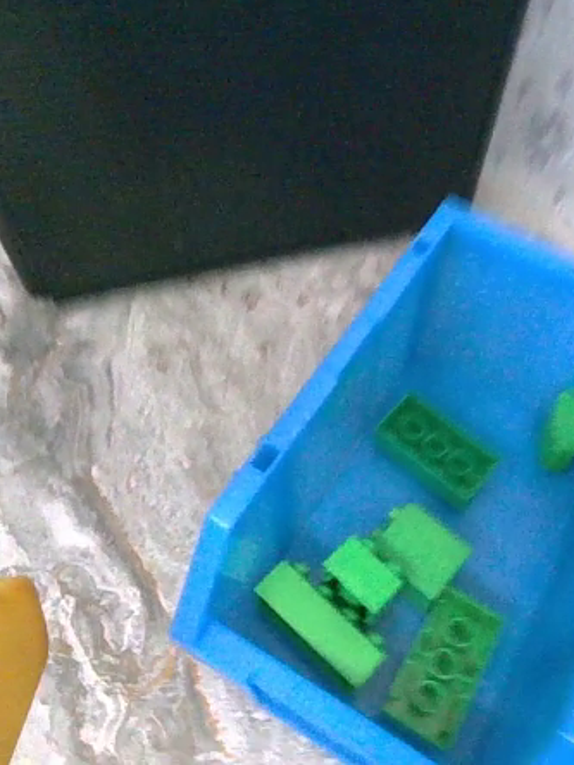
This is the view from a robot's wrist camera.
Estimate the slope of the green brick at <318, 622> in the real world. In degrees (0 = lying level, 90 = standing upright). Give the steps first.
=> Ends: right <372, 673>; left <267, 574>
Axis, left to right (right, down, forward): (0.72, 0.59, -0.36)
Up: (-0.02, -0.52, -0.85)
Result: 1 degree.
